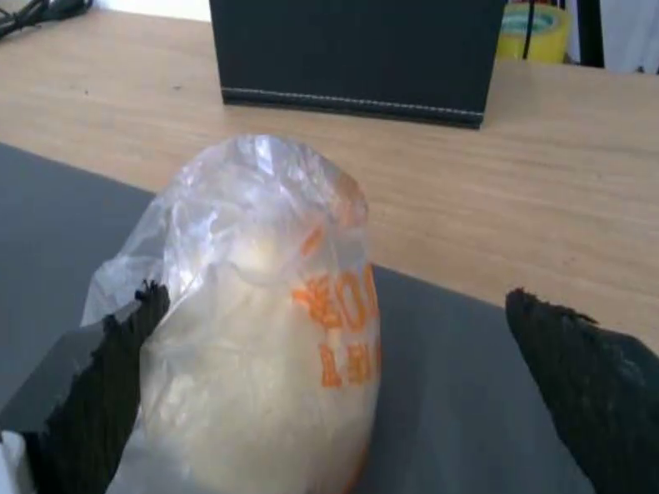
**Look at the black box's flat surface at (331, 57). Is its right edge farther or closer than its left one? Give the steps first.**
Normal (right, down, forward): x=-0.23, y=0.58, z=-0.78
Result: Closer.

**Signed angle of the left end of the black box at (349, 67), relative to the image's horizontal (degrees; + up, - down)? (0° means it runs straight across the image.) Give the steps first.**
Ends: left (212, 57); right (493, 78)
Result: 4

